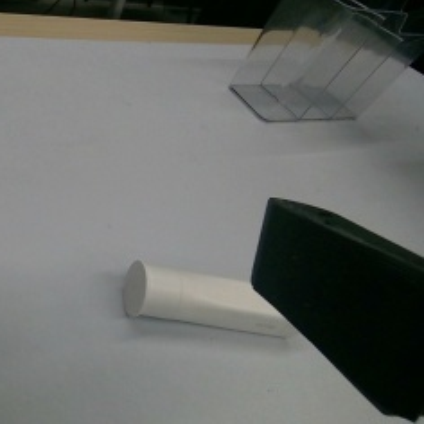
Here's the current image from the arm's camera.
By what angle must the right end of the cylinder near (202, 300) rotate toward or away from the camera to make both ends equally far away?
Turn it toward the camera by 36 degrees.
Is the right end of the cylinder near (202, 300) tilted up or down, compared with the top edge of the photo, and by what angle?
Down by 12 degrees.
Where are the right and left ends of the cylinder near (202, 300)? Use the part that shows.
(295, 319) and (123, 284)
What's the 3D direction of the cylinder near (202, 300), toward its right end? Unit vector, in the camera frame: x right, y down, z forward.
(0.81, 0.23, 0.55)
